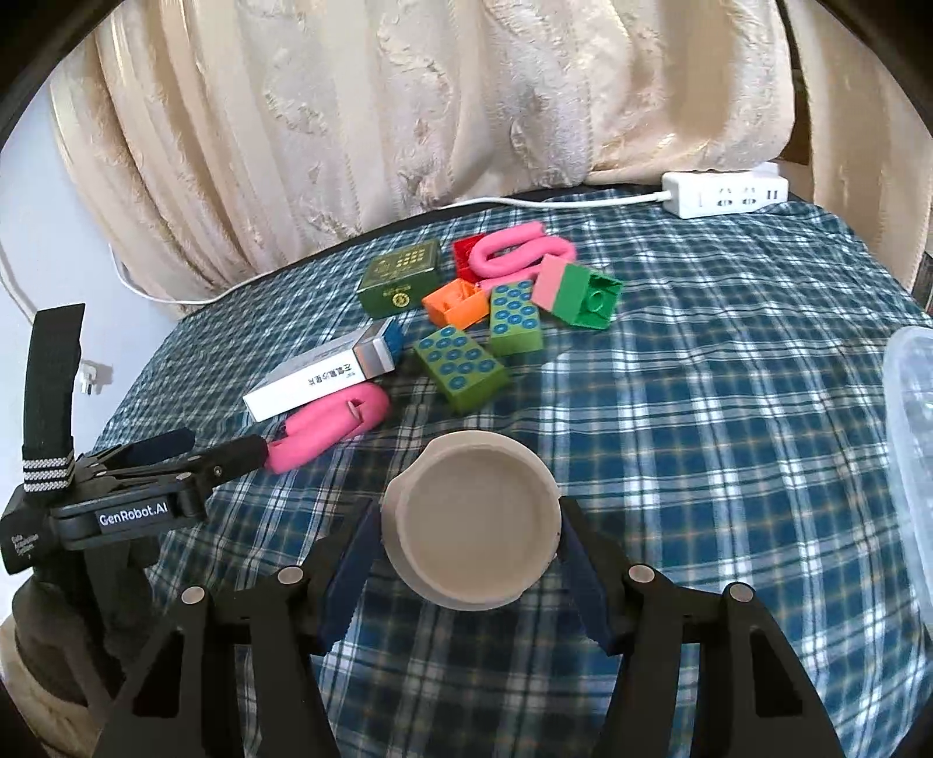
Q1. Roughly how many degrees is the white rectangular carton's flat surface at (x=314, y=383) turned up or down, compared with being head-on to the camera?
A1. down by 22°

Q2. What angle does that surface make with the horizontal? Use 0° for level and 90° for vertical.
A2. 67°

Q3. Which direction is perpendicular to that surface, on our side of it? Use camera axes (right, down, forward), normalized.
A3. (0.04, 0.33, -0.94)

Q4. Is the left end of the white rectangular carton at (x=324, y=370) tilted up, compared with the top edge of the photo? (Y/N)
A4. N

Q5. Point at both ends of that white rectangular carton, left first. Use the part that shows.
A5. (x=246, y=407) and (x=405, y=337)

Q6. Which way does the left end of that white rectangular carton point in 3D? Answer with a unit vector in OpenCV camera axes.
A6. (-0.94, 0.34, 0.01)

